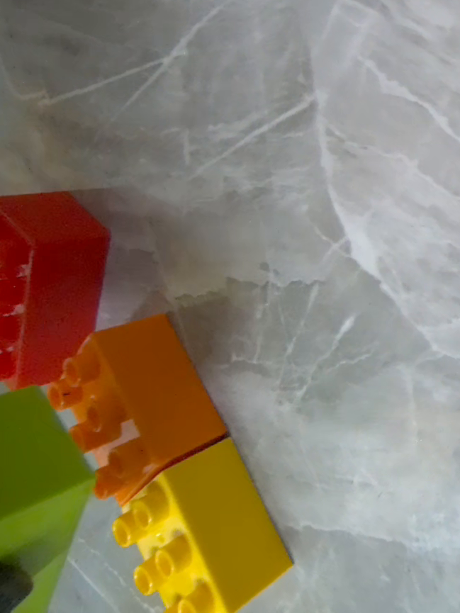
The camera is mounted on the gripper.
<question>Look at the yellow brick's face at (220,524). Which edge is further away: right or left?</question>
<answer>Right</answer>
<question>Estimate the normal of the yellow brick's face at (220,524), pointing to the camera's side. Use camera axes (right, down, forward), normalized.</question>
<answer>[0.35, -0.42, -0.83]</answer>
